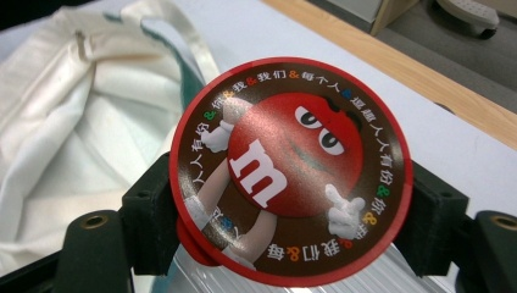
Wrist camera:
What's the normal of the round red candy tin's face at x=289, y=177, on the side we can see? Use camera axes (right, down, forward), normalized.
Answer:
(0.01, -0.34, -0.94)
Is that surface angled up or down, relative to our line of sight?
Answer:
Up
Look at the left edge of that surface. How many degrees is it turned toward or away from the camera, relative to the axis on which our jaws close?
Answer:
0 degrees
